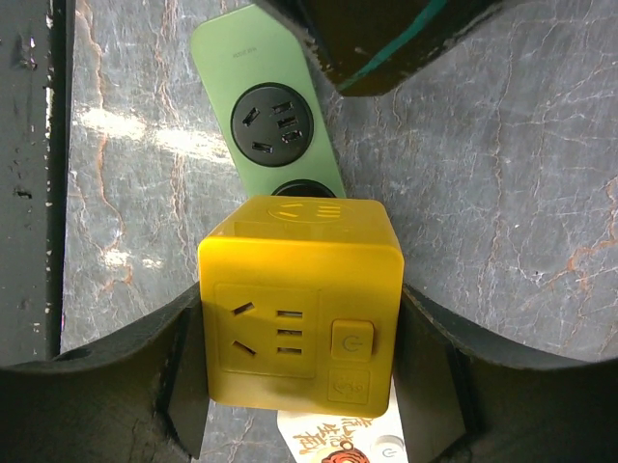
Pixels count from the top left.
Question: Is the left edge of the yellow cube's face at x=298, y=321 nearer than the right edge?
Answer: No.

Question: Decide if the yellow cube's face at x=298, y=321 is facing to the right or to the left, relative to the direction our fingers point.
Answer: Left.

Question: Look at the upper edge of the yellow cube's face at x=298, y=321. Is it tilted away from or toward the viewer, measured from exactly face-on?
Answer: Toward.

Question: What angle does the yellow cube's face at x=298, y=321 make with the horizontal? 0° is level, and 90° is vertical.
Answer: 9°.

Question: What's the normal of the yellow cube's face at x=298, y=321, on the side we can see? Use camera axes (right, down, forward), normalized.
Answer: [-0.11, 0.28, -0.95]

